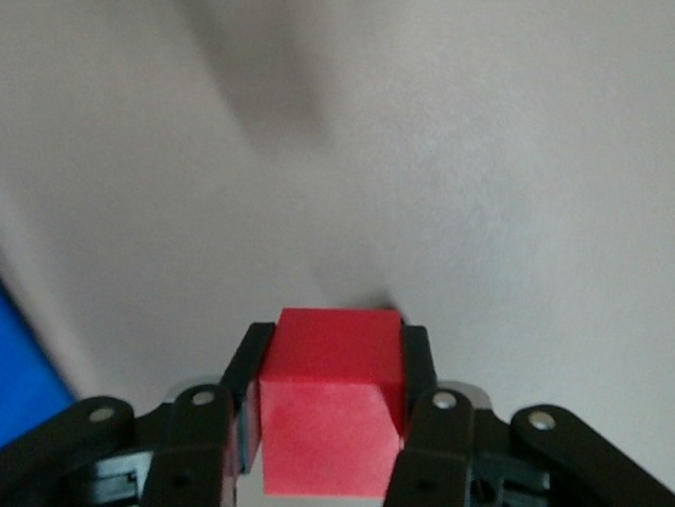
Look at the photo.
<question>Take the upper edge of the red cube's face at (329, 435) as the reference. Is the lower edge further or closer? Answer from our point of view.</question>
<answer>Further</answer>
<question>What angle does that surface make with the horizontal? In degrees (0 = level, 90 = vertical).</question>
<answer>14°</answer>
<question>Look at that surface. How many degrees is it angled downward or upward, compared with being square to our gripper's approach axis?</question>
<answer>7° down</answer>
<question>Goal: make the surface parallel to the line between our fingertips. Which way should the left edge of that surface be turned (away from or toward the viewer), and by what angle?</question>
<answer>Turn it 3° toward the viewer</answer>
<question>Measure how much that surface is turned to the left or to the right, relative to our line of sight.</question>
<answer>8° left</answer>
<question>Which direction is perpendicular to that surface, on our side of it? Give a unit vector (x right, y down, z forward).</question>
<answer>[-0.11, 0.35, -0.93]</answer>
